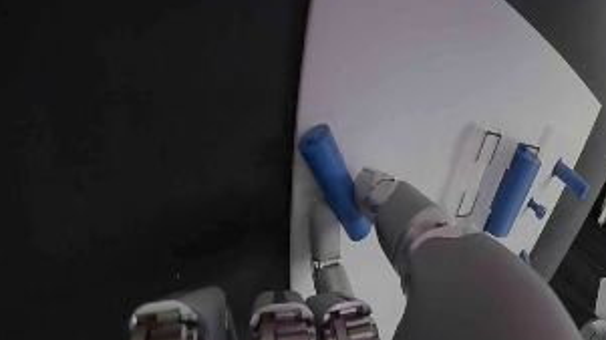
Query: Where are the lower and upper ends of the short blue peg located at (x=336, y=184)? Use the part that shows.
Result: (x=361, y=240) and (x=310, y=128)
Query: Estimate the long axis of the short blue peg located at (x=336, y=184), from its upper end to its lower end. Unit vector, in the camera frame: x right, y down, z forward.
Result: (0.48, 0.72, 0.51)
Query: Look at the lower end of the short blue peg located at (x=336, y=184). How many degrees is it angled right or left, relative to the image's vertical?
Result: 25° right
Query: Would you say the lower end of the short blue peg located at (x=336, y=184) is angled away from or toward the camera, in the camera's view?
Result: away
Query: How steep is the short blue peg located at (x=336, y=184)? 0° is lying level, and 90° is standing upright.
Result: 3°
